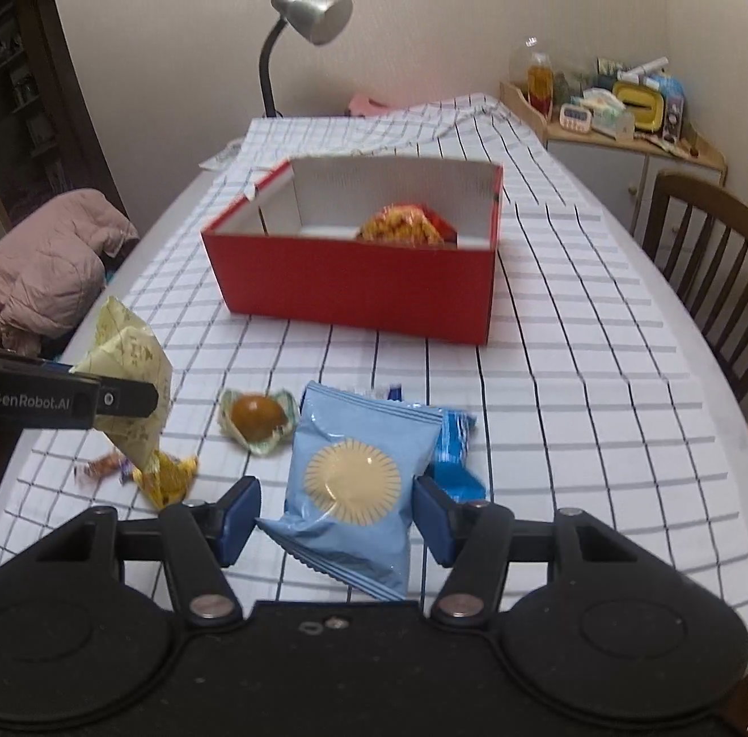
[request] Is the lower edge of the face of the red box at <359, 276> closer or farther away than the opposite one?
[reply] farther away
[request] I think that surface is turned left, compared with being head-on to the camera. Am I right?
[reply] yep
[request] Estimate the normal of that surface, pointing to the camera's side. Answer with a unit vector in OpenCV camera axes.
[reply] (-0.28, 0.76, -0.58)
